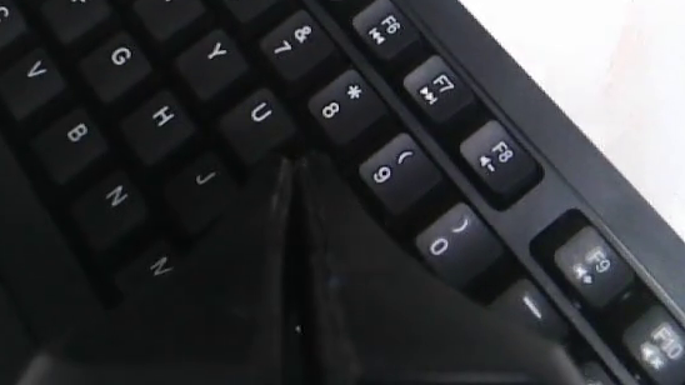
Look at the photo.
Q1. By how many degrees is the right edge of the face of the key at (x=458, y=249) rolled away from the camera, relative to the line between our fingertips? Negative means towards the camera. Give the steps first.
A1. Normal (right, down, forward): x=0.05, y=-0.07, z=-1.00
Line between the fingertips: x=0.99, y=0.01, z=0.12
Result: -4

